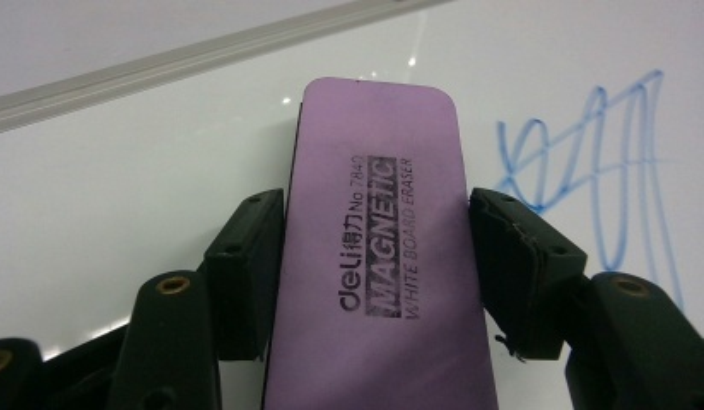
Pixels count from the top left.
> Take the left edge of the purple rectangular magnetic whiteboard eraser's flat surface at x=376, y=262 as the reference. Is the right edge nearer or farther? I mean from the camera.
farther
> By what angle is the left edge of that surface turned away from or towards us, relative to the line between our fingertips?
towards by 4 deg
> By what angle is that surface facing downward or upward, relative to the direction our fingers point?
up by 45 deg
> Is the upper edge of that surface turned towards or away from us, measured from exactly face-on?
away
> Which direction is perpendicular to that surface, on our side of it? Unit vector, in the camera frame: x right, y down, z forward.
[0.09, -0.46, -0.88]
